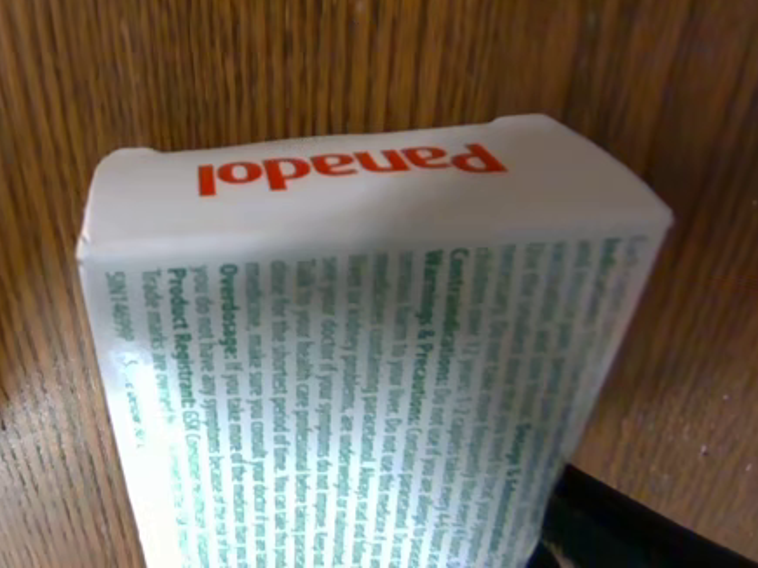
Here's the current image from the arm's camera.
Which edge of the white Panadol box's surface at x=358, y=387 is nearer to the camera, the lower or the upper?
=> Upper
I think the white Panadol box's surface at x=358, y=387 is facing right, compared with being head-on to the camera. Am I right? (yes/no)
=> Yes
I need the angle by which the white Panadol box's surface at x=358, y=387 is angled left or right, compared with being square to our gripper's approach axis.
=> 0 deg
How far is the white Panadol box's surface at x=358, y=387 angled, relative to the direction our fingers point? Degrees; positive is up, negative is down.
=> -2
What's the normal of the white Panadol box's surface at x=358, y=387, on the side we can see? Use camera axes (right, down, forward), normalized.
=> [0.25, 0.52, -0.82]
